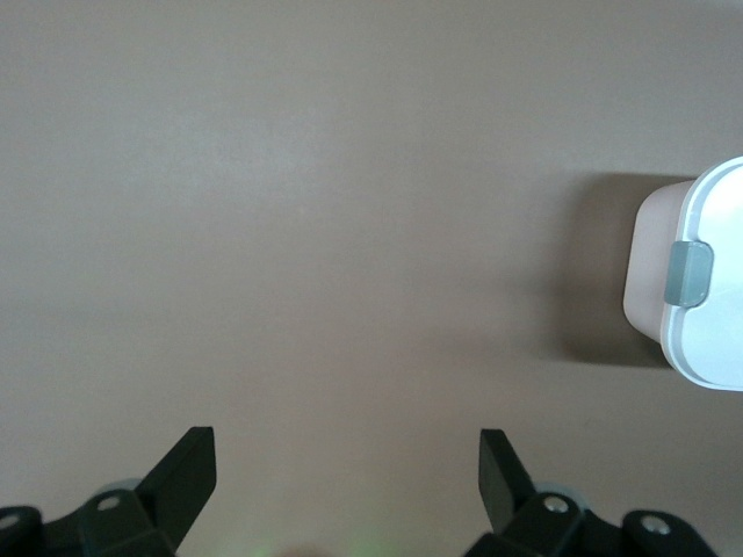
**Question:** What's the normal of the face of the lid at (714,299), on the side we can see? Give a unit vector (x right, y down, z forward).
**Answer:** x=0.01, y=0.16, z=-0.99

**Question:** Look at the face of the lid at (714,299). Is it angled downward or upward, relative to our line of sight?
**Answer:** down

